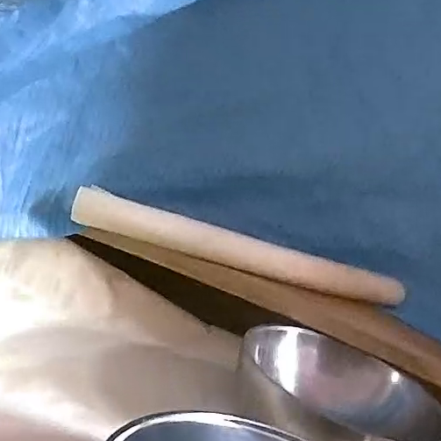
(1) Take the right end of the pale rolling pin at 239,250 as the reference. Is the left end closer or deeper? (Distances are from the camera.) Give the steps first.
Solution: Ends: left 72,206; right 402,303
Axis, right to left (right, down, forward): x=-0.94, y=-0.27, z=-0.21
Result: Closer
